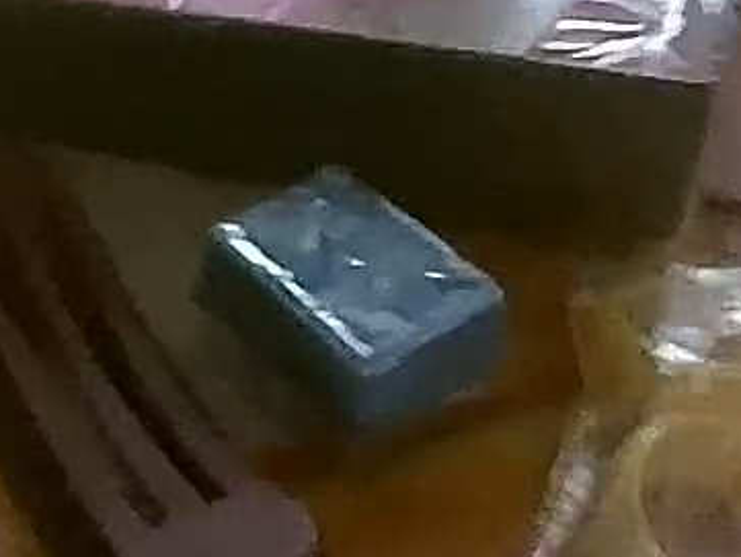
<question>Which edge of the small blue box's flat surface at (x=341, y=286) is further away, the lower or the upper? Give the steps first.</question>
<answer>Normal (right, down, forward): [0.06, -0.70, -0.71]
Result: the upper edge</answer>
